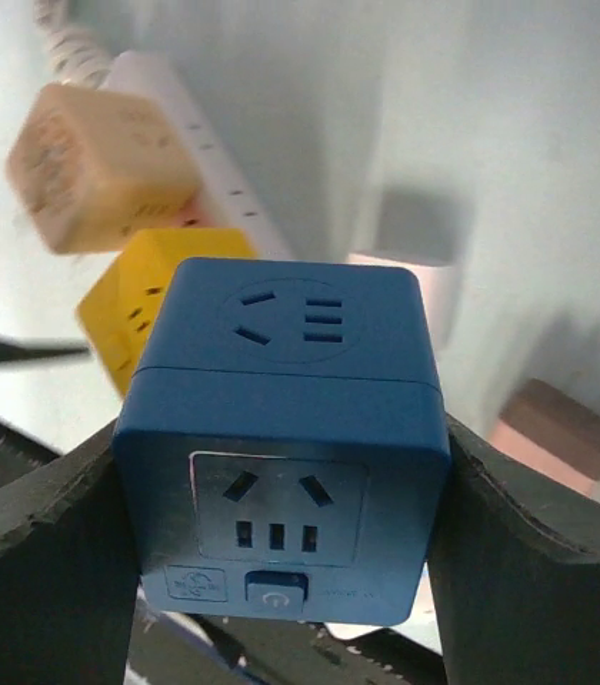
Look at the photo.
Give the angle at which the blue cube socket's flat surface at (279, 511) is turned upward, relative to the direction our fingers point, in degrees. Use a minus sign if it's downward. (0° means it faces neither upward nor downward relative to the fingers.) 16
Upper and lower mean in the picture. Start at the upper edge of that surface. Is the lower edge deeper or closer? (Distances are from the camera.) Deeper.
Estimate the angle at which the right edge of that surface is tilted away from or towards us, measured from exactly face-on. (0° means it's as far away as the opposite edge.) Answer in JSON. {"direction": "towards", "degrees": 6}
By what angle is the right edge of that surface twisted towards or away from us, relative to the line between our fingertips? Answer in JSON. {"direction": "towards", "degrees": 3}
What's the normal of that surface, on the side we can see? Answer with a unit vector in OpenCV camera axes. x=-0.04, y=0.57, z=-0.82
